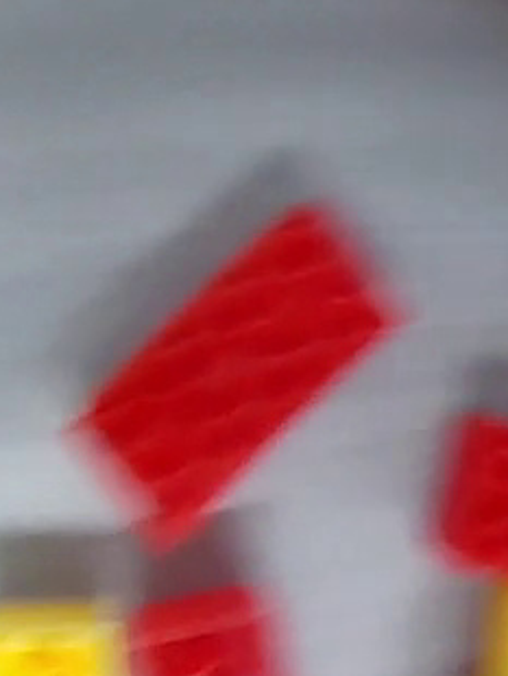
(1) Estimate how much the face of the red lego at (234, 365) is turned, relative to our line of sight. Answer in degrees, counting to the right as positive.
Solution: 7
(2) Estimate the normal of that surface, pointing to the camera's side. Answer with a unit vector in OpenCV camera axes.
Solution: x=0.15, y=0.03, z=-0.99
